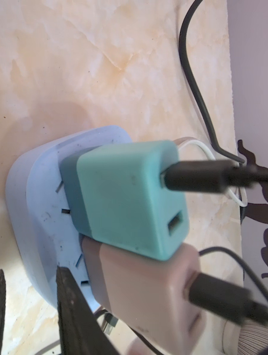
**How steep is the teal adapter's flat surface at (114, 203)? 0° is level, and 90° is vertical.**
88°

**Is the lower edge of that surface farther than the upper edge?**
yes

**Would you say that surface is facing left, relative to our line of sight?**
yes

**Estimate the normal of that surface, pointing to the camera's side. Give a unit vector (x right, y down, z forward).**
(-0.46, 0.34, -0.82)

